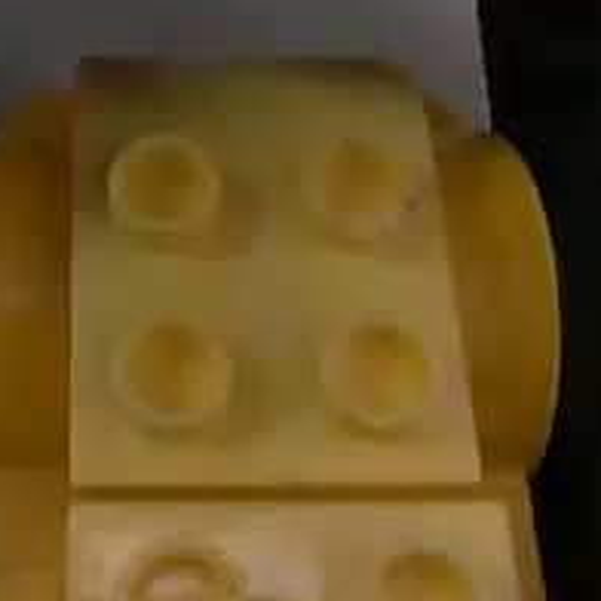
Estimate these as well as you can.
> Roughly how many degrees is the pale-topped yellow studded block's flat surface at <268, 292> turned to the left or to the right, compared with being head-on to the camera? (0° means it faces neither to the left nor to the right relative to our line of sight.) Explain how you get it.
Normal (right, down, forward): [0.14, -0.33, -0.93]
Result: right by 7 degrees
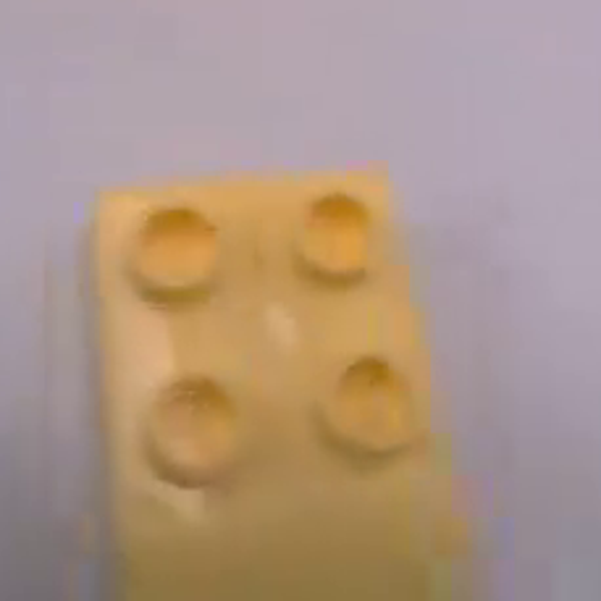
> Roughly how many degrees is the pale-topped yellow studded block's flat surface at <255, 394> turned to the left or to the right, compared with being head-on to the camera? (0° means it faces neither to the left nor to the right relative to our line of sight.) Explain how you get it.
Normal (right, down, forward): [0.26, -0.21, -0.94]
Result: right by 13 degrees
